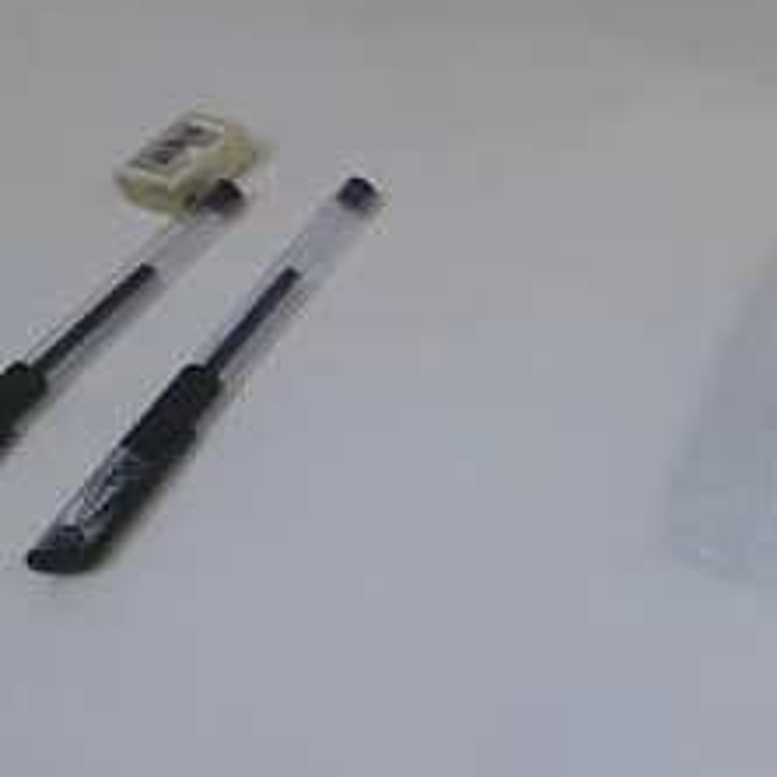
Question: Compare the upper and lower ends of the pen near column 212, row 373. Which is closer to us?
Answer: The lower end

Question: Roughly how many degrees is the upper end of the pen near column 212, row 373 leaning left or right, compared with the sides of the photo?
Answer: Right by 39°

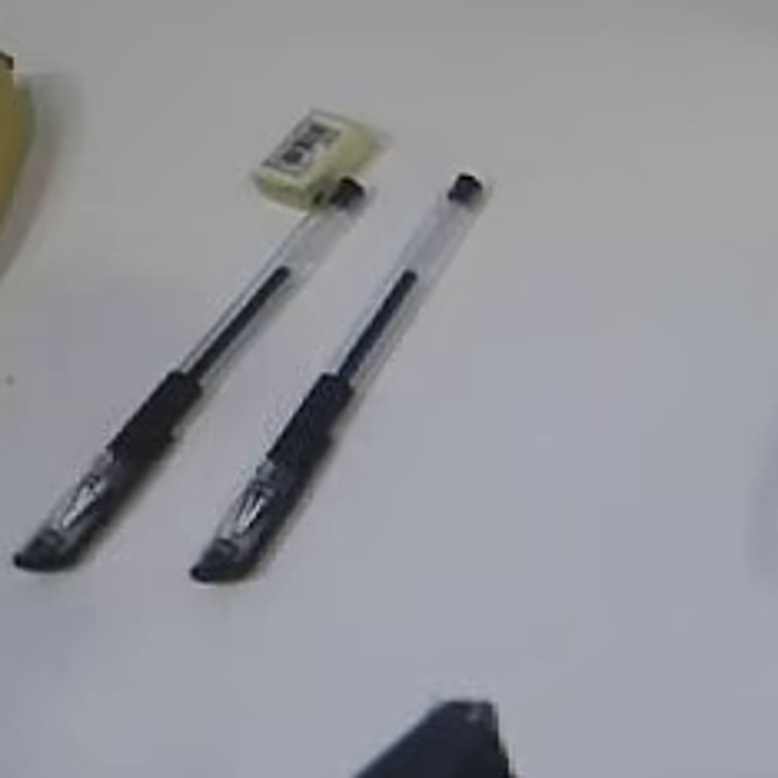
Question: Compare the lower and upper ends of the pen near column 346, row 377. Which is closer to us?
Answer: The lower end

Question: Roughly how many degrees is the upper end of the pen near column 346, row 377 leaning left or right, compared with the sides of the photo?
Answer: Right by 33°

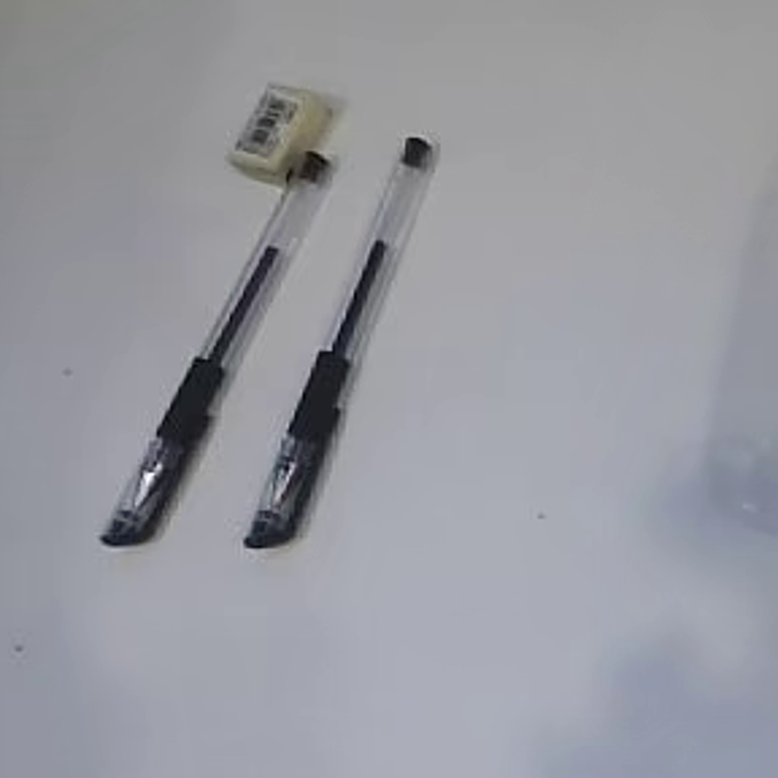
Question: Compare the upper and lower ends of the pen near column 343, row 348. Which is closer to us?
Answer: The lower end

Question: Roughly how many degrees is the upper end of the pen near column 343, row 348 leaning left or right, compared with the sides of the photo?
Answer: Right by 22°

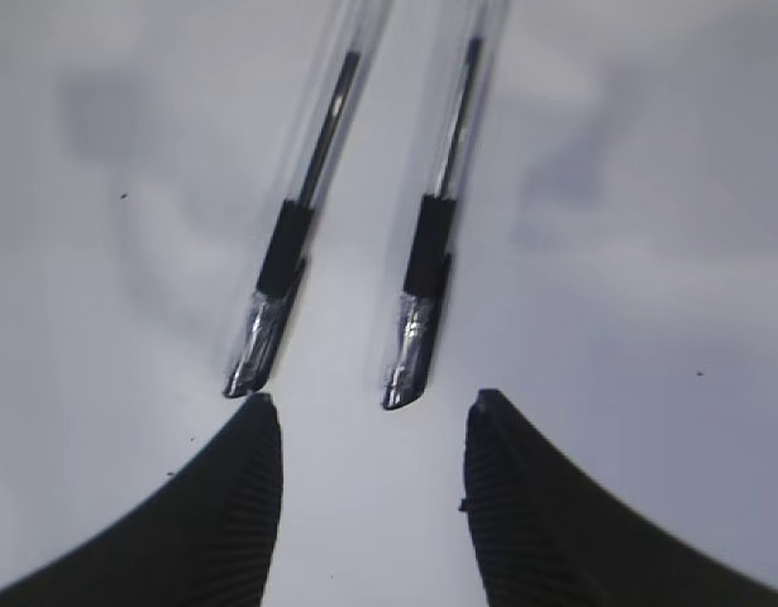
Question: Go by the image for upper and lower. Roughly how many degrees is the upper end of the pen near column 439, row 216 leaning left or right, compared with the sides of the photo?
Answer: Right by 12°

